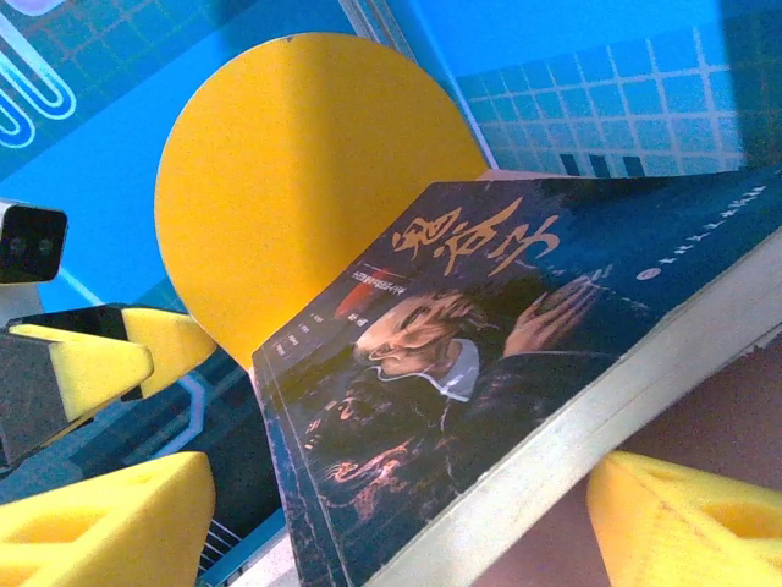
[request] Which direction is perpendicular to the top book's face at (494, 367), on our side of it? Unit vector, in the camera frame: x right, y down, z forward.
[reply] x=-0.56, y=-0.76, z=-0.34
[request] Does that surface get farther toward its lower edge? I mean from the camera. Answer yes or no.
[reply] no
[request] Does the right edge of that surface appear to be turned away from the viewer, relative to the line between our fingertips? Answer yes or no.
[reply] no
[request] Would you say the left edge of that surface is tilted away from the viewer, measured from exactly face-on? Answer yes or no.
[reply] yes
